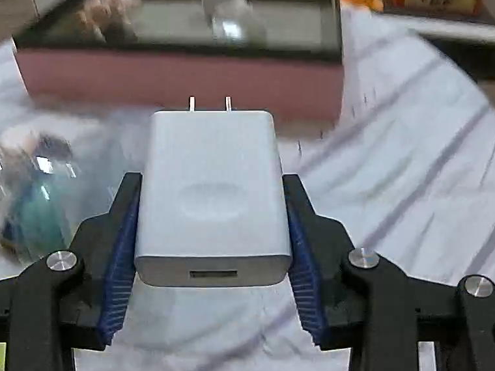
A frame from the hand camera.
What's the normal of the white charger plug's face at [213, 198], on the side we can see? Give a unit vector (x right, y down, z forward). x=0.04, y=-0.54, z=-0.84
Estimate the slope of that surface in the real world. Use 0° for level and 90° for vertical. 9 degrees
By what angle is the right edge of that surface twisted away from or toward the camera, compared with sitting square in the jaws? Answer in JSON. {"direction": "toward", "degrees": 2}
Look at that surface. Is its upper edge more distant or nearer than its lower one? more distant
